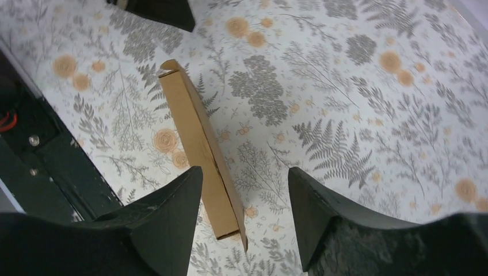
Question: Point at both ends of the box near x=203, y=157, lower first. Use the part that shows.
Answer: x=240, y=253 and x=167, y=60

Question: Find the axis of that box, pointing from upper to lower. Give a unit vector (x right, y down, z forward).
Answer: (0.36, 0.93, -0.09)

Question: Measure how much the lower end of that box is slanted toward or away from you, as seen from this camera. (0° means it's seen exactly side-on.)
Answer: 5 degrees toward

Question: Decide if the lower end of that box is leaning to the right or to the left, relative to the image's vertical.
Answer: Right

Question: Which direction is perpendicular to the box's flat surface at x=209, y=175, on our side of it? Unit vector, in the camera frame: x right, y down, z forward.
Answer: (-0.18, -0.02, -0.98)

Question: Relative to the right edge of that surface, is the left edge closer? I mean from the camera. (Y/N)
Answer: N

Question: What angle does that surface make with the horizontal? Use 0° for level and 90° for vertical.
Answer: 15 degrees

